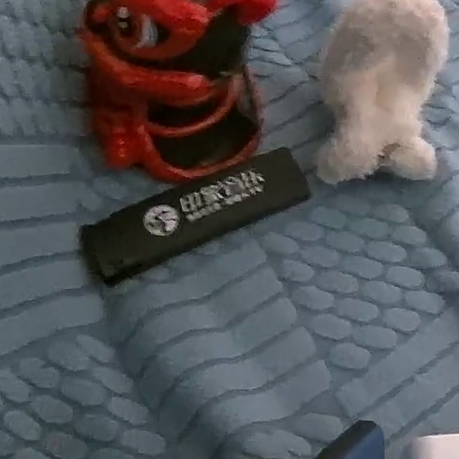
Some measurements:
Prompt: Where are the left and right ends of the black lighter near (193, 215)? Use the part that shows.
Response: (85, 264) and (304, 169)

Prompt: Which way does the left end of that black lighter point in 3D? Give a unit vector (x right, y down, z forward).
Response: x=-0.90, y=0.37, z=-0.24

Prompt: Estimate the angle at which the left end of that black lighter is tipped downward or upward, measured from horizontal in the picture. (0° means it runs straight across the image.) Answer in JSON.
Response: {"direction": "down", "degrees": 23}

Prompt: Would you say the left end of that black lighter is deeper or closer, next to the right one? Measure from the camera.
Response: closer

